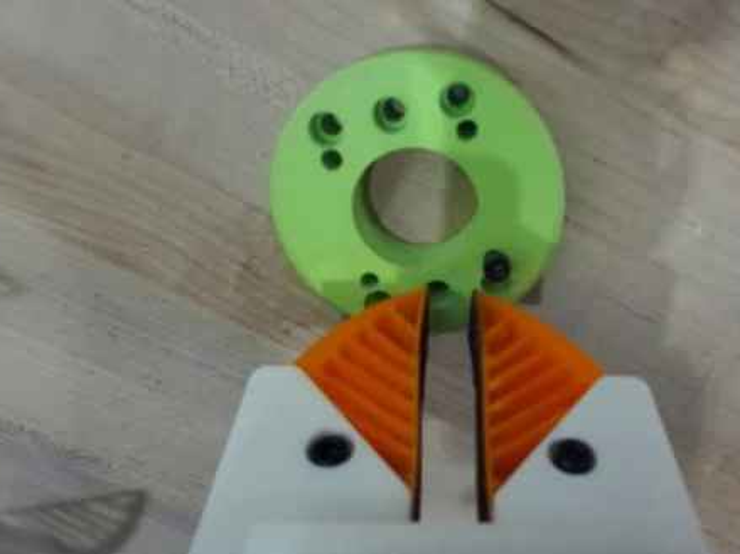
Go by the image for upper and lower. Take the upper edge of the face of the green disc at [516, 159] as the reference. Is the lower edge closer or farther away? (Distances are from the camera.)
Farther away.

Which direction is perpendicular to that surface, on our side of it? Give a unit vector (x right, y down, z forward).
(-0.13, 0.38, -0.92)

